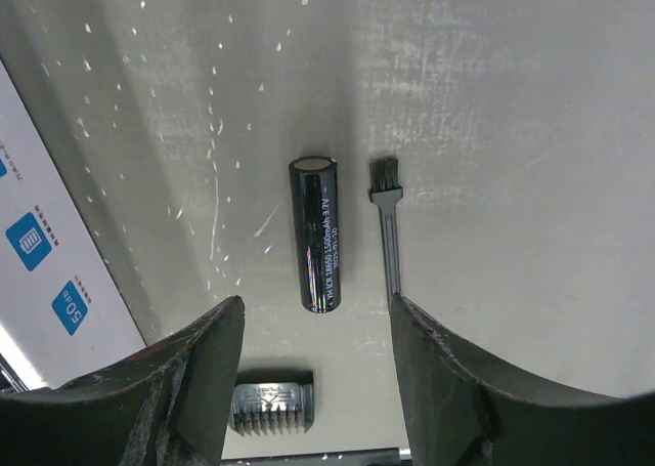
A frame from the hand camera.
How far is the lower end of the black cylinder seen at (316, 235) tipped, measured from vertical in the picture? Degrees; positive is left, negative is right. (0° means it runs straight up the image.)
-4
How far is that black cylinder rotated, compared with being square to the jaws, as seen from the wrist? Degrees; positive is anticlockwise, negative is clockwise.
3
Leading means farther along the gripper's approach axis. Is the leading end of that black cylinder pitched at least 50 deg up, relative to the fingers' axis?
Yes
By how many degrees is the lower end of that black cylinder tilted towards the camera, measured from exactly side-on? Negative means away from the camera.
-31
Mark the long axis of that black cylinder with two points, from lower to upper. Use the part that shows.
(321, 313) and (311, 157)
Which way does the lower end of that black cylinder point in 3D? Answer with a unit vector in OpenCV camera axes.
[0.04, 0.87, 0.49]
